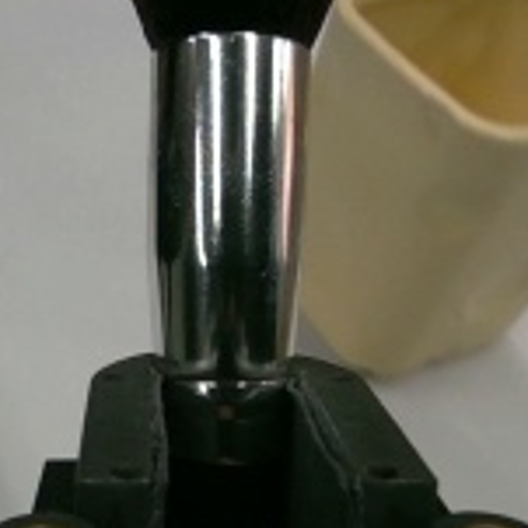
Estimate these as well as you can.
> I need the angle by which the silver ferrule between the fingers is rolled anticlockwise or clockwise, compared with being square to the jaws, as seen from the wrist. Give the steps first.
Ends: upper 231,36; lower 218,382
Axis, lower to upper (right, down, forward): x=0.03, y=-1.00, z=0.09
Fingers: x=-0.14, y=-0.17, z=0.98
Result: Clockwise by 2 degrees
